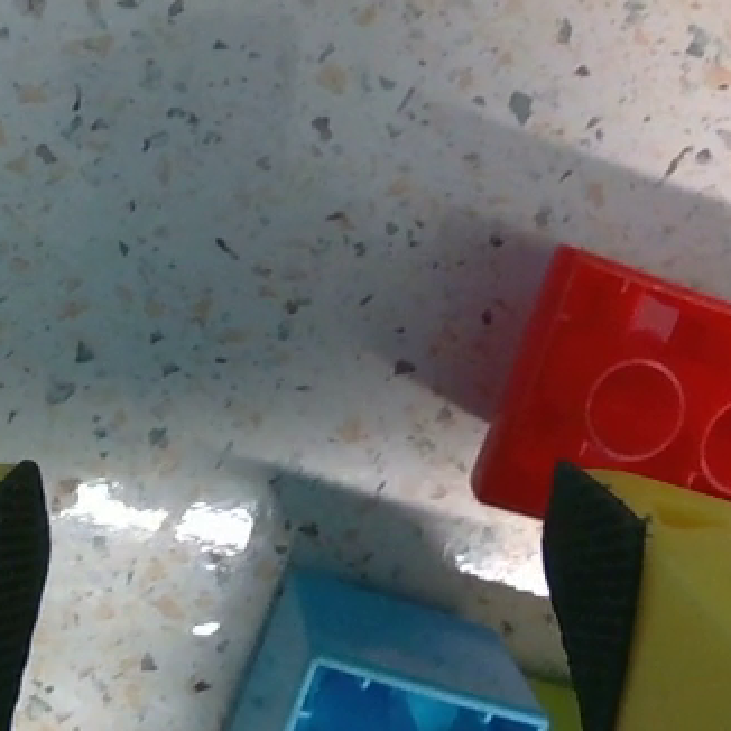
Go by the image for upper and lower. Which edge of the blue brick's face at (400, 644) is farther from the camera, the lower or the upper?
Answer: Upper
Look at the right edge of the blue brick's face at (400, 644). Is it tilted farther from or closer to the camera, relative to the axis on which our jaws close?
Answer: Farther
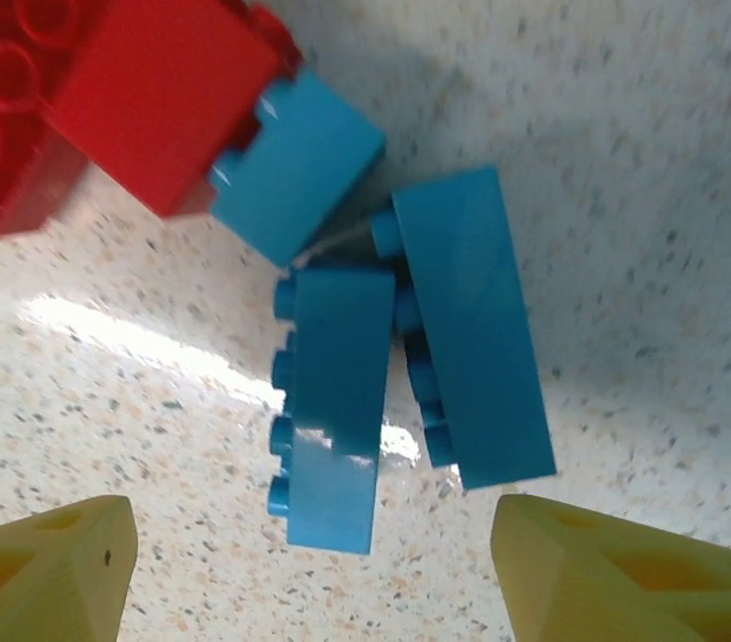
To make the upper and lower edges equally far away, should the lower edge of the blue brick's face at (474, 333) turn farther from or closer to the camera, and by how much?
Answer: Turn it 16 deg closer to the camera
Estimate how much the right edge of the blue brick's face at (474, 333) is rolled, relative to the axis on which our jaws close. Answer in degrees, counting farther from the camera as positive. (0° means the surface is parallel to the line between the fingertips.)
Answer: -7
